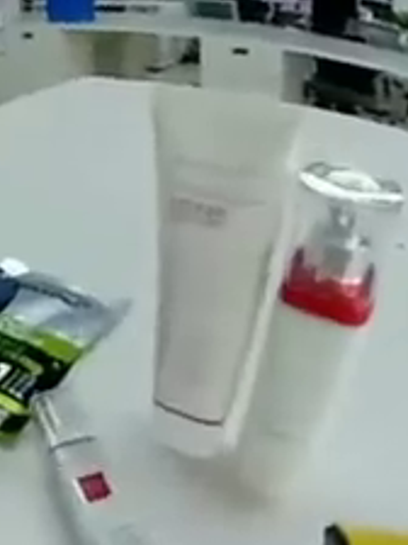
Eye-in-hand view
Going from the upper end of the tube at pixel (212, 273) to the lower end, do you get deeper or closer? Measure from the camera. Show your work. Ends: lower (185, 454); upper (227, 92)
Axis, upper to lower (right, down, forward): (-0.10, 0.88, 0.47)
Result: Deeper
